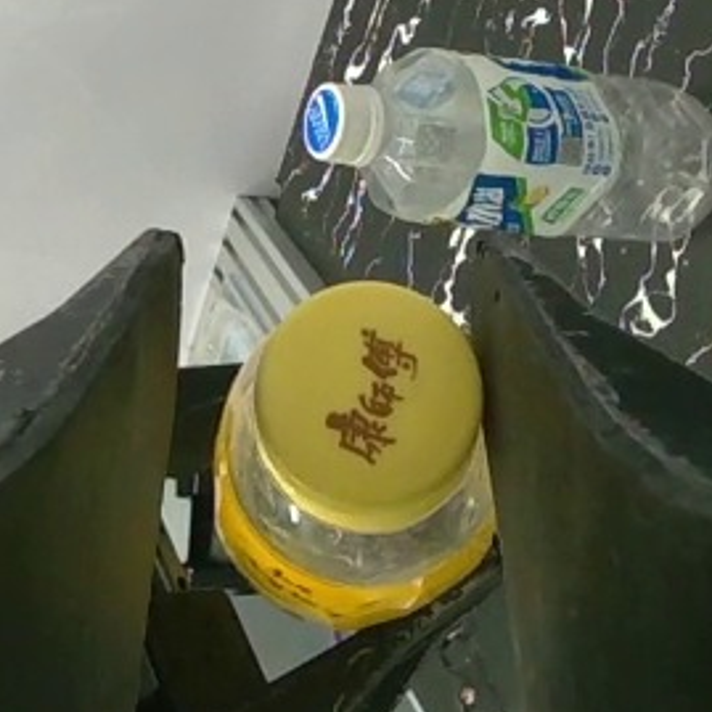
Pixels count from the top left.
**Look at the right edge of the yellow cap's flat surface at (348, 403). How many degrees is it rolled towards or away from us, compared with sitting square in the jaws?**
1° towards us

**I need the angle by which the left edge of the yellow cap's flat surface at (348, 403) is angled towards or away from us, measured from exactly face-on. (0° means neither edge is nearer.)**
1° away from us

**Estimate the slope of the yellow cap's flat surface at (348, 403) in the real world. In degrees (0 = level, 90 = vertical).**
57°

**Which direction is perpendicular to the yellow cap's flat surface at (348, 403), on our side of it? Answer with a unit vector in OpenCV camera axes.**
x=-0.01, y=-0.02, z=-1.00

